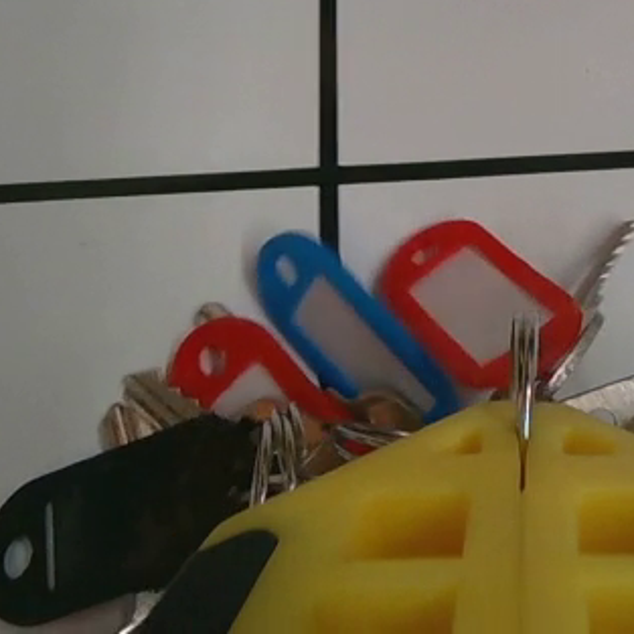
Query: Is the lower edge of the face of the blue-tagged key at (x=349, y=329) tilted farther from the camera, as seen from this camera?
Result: no
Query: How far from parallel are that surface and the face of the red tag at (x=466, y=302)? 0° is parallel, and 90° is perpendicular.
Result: 1°
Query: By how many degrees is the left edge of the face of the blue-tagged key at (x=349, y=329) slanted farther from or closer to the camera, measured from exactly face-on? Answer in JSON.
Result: {"direction": "farther", "degrees": 6}
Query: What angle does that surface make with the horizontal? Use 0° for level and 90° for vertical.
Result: 2°
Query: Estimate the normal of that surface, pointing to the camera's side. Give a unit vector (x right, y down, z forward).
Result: x=-0.14, y=-0.16, z=-0.98
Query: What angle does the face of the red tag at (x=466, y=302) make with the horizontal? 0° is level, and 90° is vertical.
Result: 1°
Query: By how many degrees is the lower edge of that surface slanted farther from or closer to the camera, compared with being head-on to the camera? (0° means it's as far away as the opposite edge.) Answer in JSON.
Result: {"direction": "closer", "degrees": 11}
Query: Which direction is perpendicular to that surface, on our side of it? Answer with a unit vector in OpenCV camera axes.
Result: x=-0.13, y=-0.18, z=-0.97
